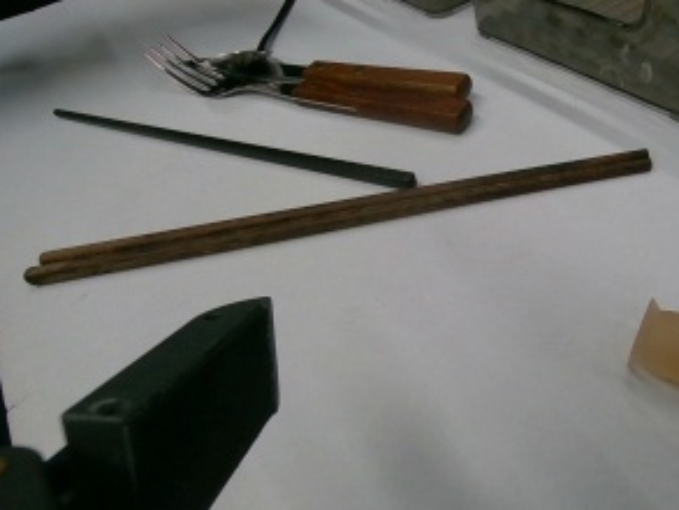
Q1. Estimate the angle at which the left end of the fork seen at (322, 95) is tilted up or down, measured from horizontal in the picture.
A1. 8° up.

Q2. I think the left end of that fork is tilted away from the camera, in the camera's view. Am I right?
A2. Yes.

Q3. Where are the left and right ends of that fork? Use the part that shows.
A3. (147, 72) and (471, 115)

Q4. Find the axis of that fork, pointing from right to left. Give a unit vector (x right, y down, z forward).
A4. [-0.77, -0.23, 0.59]

